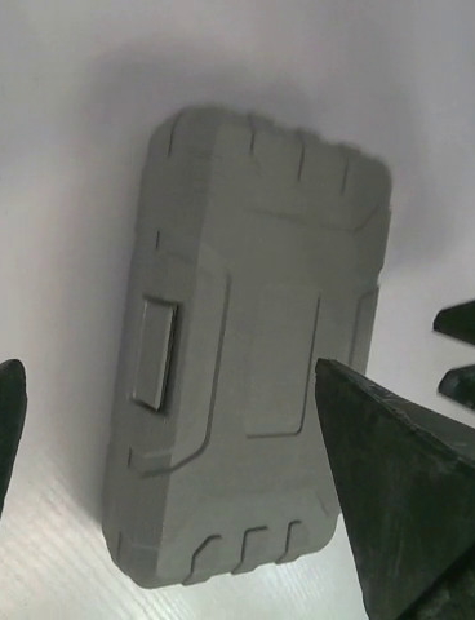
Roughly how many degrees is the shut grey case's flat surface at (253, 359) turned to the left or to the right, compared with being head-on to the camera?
Right by 39 degrees.
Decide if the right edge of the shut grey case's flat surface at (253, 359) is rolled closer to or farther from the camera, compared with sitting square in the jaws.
Farther.
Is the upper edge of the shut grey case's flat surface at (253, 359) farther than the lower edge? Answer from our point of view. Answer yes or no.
No.
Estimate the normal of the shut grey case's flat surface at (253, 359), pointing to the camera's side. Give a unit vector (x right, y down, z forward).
[0.59, 0.13, -0.80]
